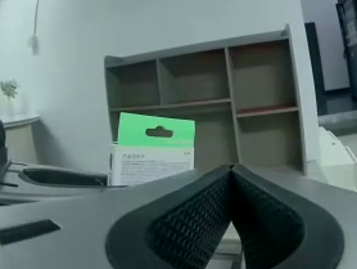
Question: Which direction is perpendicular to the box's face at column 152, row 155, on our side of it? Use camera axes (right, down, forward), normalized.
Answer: (0.34, 0.12, -0.93)

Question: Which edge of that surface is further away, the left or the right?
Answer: Right

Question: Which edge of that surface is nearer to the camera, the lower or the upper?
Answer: Upper

